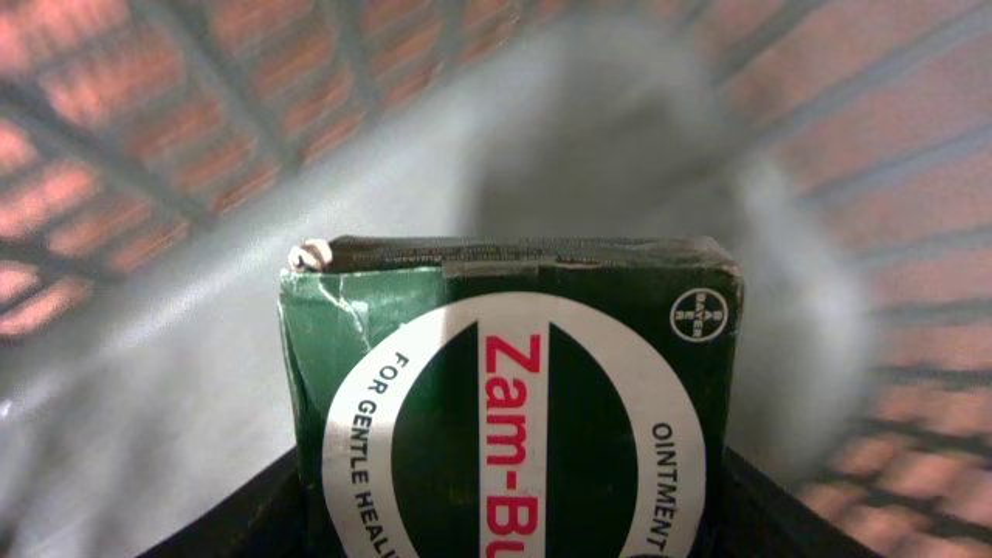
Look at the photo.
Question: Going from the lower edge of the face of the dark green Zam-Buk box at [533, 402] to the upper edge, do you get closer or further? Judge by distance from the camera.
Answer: Closer.

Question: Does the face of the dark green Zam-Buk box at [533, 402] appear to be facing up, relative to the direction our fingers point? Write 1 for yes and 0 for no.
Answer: 1

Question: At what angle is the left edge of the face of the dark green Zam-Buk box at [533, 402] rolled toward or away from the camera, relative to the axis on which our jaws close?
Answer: 0 deg.

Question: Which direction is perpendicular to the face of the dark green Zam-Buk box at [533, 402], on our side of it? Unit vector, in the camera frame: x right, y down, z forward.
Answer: (0.00, 0.17, -0.99)

